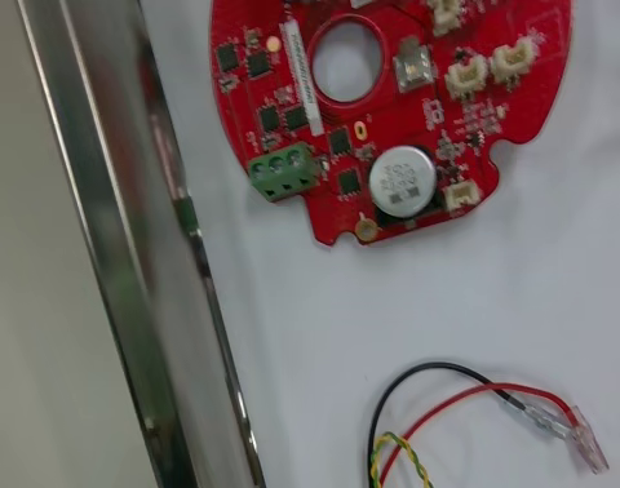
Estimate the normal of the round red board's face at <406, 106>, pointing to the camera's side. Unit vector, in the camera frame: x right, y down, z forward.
(-0.22, 0.02, -0.98)

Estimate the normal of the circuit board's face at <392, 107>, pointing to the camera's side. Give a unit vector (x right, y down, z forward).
(-0.22, 0.02, -0.98)

